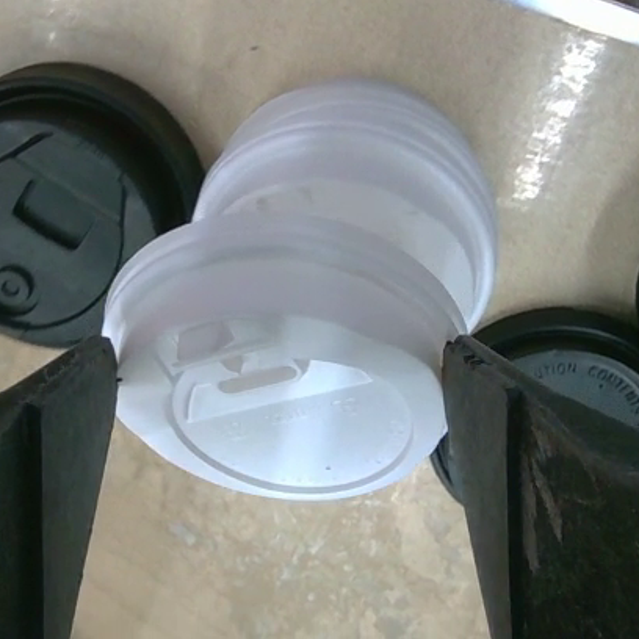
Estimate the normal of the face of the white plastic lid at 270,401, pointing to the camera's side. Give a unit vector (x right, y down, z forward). (0.03, 0.70, -0.72)
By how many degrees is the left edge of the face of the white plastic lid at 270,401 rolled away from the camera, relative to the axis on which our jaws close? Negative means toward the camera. 0
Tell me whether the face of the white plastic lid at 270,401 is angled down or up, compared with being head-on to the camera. Down.
